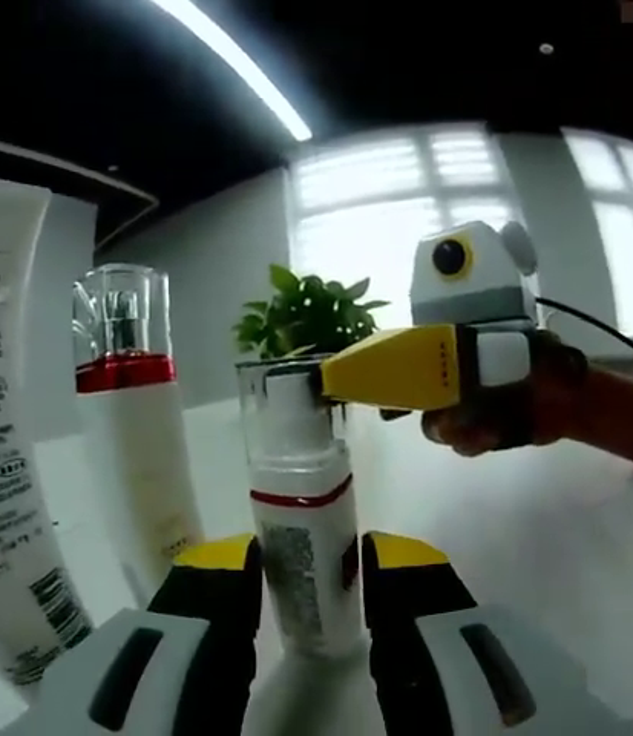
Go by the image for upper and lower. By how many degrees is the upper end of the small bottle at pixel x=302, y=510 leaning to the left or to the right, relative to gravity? to the left by 2°
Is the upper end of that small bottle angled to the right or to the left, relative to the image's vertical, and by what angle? to the left by 9°
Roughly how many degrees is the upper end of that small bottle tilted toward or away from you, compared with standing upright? away from me by 7°
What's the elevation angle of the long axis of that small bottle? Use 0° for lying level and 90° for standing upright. 82°
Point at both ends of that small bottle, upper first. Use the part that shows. x=281, y=360 and x=327, y=657
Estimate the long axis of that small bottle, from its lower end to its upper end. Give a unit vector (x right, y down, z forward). [-0.14, -0.98, 0.11]
